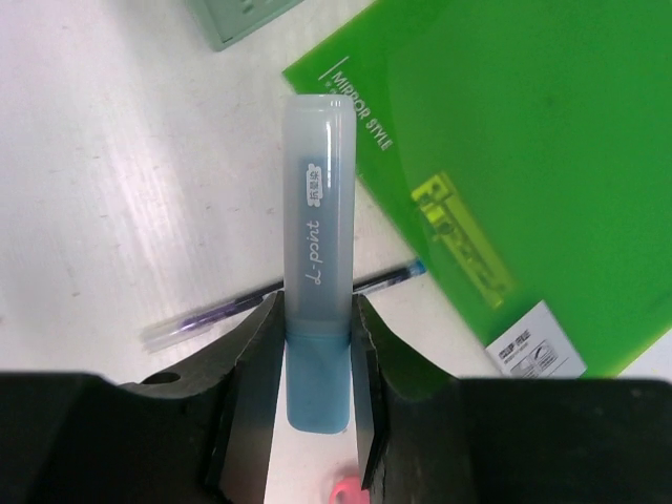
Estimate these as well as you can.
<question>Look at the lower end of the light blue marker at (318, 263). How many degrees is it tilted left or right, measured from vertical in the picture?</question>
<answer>0°</answer>
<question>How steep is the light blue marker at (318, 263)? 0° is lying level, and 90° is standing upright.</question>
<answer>0°</answer>
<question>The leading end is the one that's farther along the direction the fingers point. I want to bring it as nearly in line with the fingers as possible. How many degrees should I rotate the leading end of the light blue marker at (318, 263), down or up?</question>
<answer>turn it down by 51°</answer>
